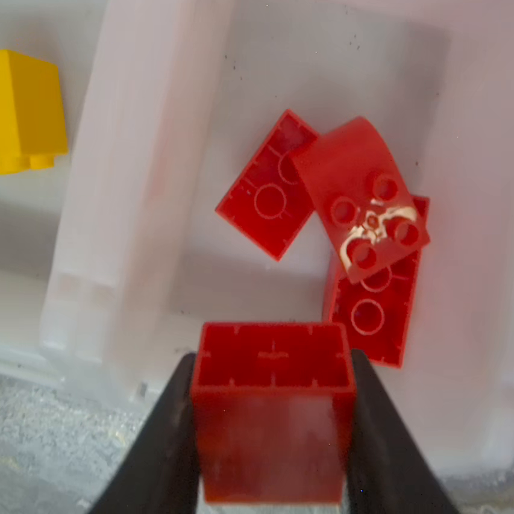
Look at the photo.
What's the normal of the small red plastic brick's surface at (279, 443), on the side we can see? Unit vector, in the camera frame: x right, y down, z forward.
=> (-0.04, 0.49, -0.87)
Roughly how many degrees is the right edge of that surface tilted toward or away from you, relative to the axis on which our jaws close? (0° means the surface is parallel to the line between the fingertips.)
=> 0°
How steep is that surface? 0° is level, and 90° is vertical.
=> 16°
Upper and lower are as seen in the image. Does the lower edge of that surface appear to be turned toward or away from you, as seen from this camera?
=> away
